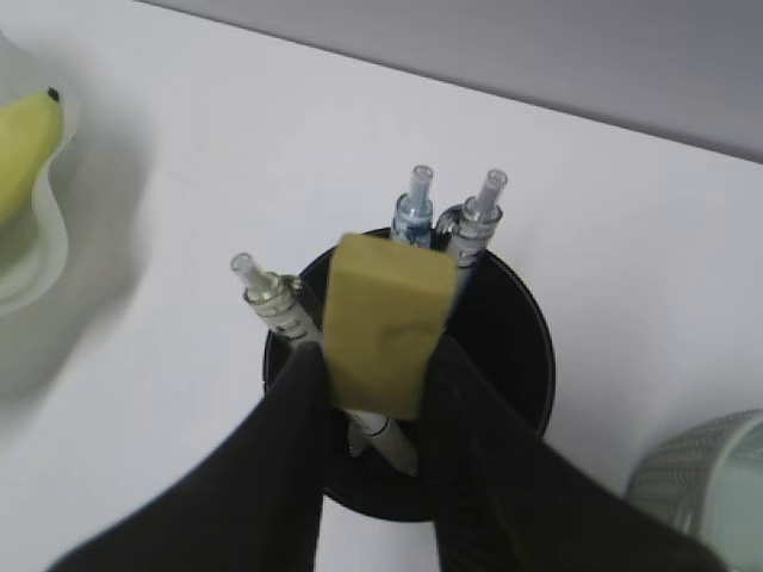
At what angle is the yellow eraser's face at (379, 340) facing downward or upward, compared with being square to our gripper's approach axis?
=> 9° down
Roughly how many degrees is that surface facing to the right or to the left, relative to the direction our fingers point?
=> 4° left
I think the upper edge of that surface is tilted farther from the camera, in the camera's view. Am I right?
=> no
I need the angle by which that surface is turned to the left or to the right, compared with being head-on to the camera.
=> 4° left
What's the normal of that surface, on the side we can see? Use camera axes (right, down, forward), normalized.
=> (-0.05, 0.58, -0.81)
